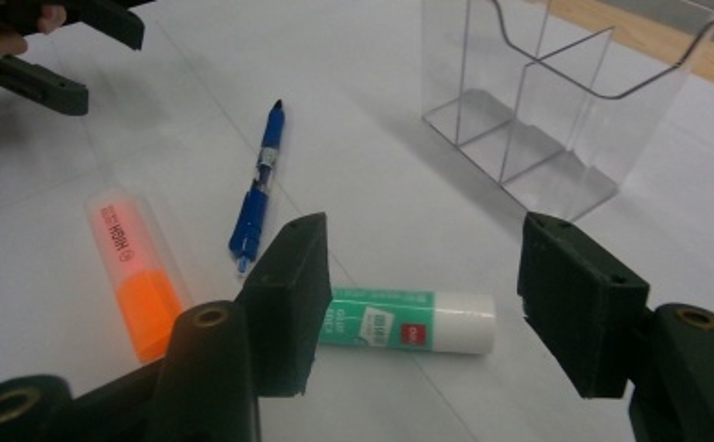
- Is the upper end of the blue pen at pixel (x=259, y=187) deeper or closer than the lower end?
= Deeper.
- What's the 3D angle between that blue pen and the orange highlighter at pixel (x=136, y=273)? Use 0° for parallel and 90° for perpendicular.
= 36°.
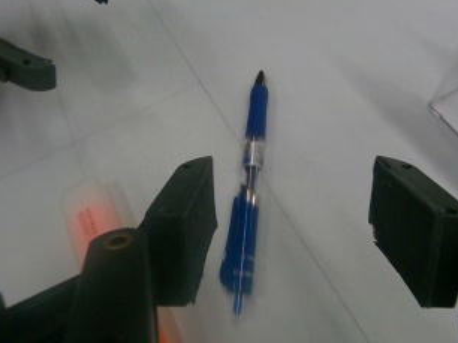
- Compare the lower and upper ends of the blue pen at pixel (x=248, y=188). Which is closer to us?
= Lower.
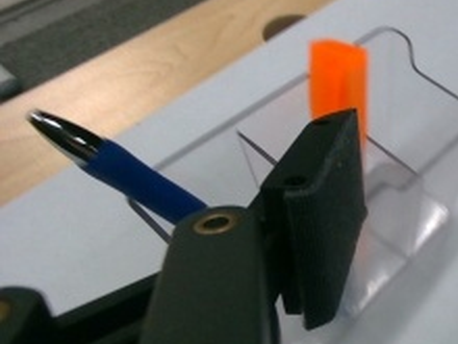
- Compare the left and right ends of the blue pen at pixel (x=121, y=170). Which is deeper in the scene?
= Right.
